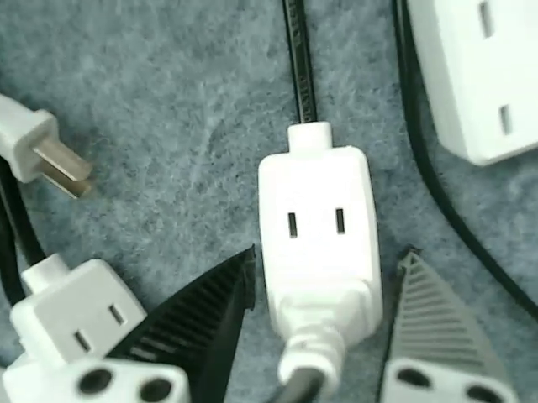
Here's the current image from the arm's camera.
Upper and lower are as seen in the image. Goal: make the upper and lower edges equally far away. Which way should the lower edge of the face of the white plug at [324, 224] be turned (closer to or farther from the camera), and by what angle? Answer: Turn it 5 degrees closer to the camera.
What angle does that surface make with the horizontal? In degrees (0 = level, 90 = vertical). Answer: 18 degrees.
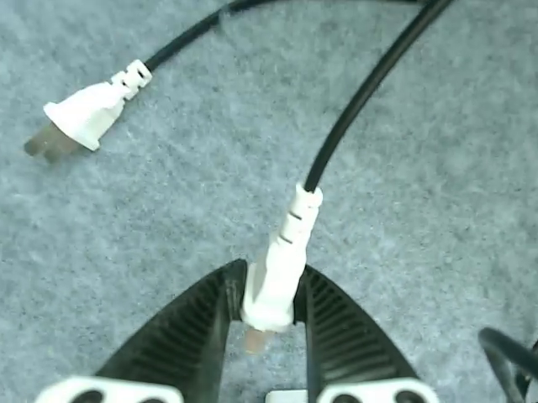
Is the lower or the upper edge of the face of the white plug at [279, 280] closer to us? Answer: Upper.
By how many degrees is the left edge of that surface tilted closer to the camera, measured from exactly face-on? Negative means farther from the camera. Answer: 2
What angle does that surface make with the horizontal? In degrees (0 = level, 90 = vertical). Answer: 1 degree.
